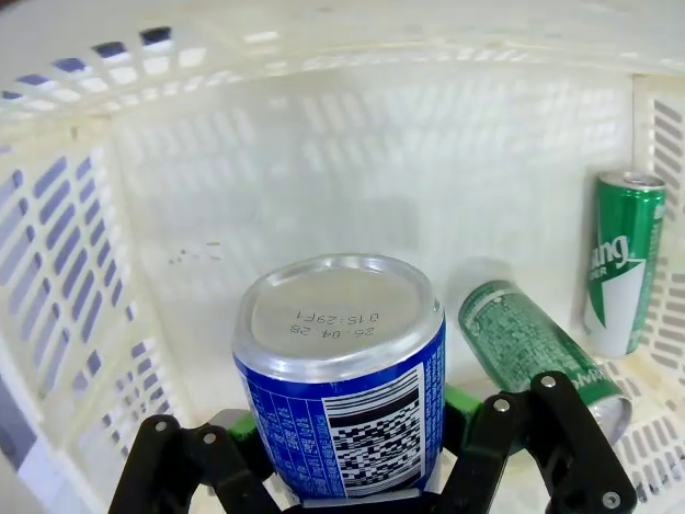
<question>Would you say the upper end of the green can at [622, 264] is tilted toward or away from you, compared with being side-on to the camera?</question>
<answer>Toward me.</answer>
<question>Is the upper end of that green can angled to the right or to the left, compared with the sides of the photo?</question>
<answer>To the right.</answer>
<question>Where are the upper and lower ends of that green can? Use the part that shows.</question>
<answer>[632, 171] and [603, 356]</answer>
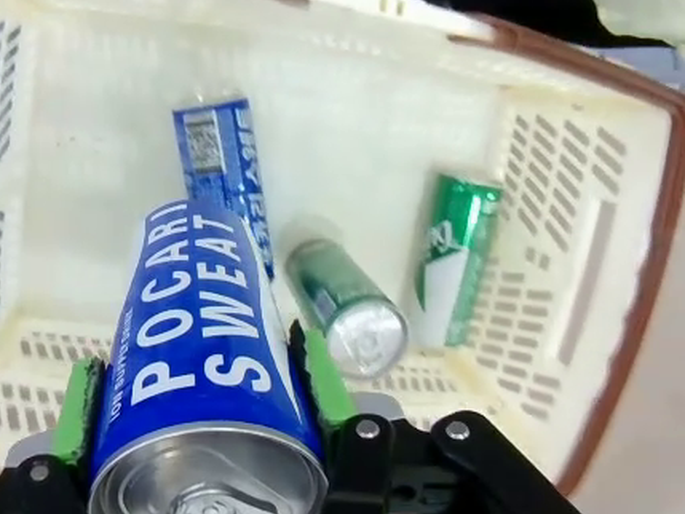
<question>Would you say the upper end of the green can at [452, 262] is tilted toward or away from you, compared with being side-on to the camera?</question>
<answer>Toward me.</answer>
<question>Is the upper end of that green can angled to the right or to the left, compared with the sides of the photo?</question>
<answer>To the right.</answer>
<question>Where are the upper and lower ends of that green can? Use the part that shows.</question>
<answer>[469, 175] and [431, 348]</answer>
